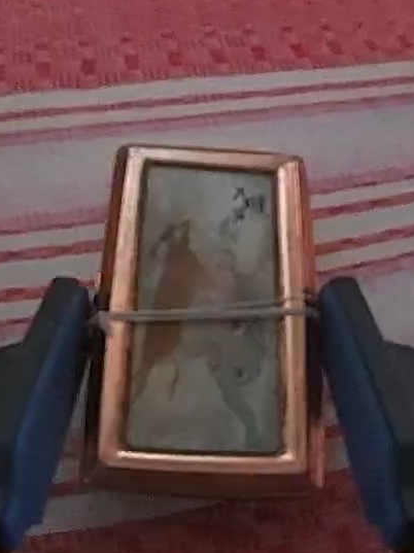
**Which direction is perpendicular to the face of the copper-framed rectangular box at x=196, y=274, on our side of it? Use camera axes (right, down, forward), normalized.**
(0.09, -0.43, -0.90)

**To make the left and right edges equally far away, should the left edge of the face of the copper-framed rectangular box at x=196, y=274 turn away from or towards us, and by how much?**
Turn it 5° away from us

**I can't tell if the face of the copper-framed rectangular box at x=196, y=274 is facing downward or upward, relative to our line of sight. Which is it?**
Up

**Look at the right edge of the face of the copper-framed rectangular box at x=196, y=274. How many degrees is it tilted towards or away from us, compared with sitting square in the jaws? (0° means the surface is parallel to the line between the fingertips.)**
4° away

